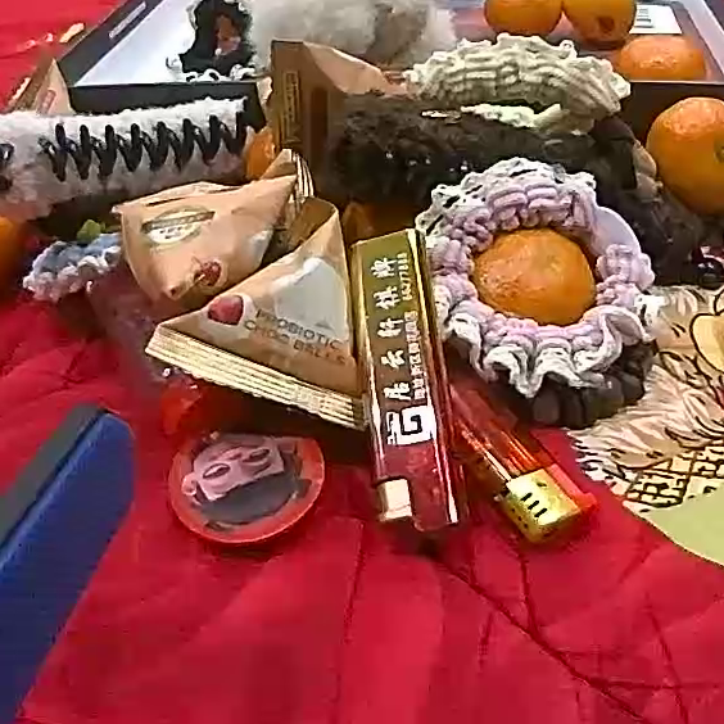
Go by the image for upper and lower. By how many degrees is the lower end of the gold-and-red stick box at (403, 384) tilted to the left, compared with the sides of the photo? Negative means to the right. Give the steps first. Ends: lower (424, 534); upper (384, 233)
Result: -8
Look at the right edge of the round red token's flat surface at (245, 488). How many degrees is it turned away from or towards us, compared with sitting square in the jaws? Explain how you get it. Normal (right, down, forward): (-0.15, -0.63, -0.76)
Line between the fingertips: (0.99, 0.02, -0.13)
Result: 3 deg towards.
